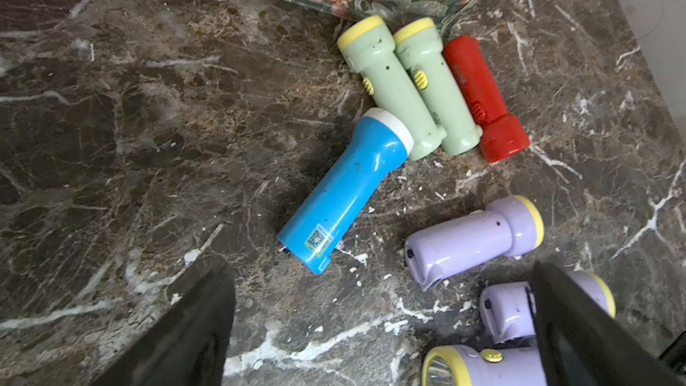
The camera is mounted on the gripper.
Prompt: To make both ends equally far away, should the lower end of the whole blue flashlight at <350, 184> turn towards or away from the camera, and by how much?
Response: turn it away from the camera by 10 degrees

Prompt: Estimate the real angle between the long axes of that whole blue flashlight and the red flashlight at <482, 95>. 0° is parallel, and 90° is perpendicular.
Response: 59 degrees

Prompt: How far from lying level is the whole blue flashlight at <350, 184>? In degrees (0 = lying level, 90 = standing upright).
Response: 8 degrees

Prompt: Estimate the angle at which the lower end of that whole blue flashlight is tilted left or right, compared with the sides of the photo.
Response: left by 36 degrees

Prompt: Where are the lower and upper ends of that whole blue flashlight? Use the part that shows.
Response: <297, 258> and <397, 118>

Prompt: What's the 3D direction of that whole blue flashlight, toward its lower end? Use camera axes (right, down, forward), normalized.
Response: (-0.61, 0.78, -0.14)

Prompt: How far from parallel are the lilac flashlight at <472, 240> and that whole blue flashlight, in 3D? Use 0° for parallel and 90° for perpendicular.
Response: 39 degrees

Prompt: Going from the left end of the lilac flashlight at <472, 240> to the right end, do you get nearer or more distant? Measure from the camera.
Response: more distant

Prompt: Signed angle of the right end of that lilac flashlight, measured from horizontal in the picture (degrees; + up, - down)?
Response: 22

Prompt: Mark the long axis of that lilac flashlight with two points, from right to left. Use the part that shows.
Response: <539, 214> and <407, 266>

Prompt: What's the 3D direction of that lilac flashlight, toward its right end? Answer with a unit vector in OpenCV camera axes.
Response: (0.93, -0.21, 0.30)

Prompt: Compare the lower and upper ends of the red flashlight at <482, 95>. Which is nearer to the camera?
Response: lower

